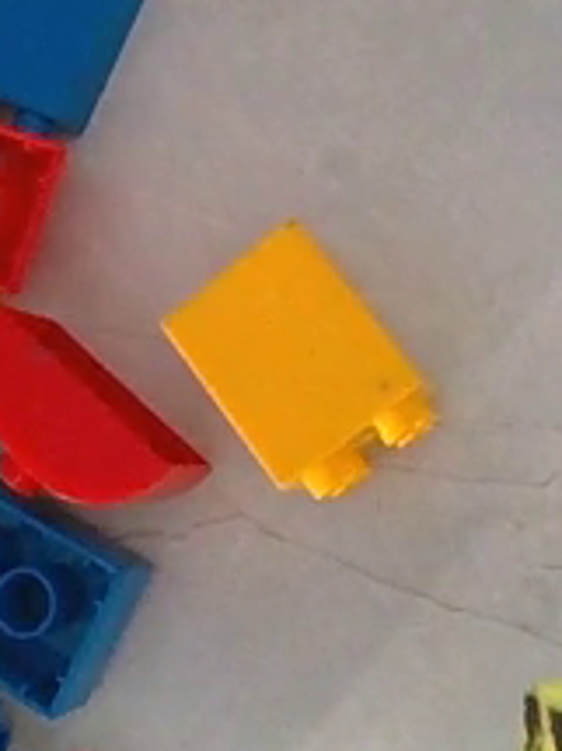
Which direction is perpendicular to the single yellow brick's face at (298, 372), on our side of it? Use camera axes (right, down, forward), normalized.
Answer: x=-0.19, y=-0.07, z=-0.98
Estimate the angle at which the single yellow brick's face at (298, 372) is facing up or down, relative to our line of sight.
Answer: up by 4°
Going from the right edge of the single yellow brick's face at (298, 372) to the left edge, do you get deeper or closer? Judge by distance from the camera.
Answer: deeper
